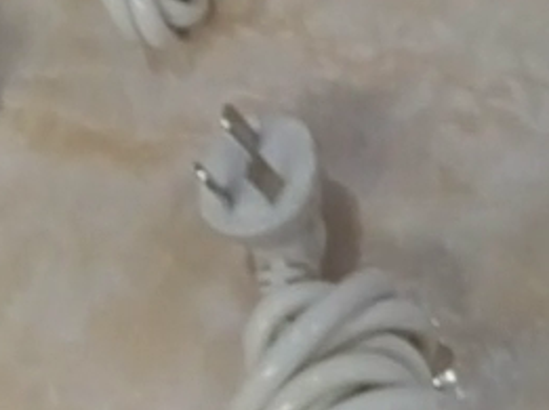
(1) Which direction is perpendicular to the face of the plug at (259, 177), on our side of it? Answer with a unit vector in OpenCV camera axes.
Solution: [-0.38, -0.34, -0.86]
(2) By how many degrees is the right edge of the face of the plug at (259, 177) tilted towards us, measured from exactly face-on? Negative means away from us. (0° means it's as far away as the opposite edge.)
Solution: 25
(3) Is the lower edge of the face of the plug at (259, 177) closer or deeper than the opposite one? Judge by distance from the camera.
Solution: closer
